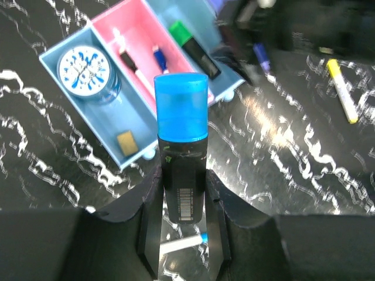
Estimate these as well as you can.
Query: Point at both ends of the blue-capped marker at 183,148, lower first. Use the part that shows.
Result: 184,223 and 182,73
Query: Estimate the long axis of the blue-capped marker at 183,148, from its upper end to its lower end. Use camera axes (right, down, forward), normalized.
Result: [0.00, 0.85, 0.53]
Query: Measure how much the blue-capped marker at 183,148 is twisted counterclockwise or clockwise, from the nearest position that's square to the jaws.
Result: 1 deg counterclockwise
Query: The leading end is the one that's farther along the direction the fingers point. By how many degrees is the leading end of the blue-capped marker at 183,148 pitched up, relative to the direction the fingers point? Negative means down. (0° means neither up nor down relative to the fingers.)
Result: 73
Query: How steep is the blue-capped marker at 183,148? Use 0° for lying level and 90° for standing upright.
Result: 33 deg
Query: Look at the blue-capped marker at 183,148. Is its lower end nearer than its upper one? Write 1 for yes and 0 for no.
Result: 0
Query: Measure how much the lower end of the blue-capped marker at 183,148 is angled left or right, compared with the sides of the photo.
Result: 1 deg right
